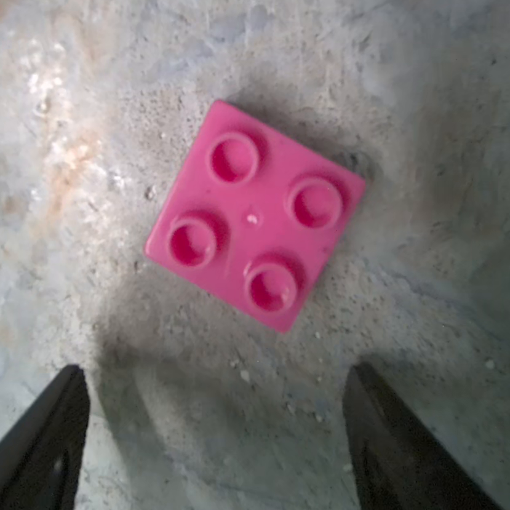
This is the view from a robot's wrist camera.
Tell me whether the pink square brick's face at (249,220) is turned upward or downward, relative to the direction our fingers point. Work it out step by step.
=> Normal (right, down, forward): [0.00, 0.25, -0.97]
Fingers: [-0.09, -0.63, 0.77]
Result: up
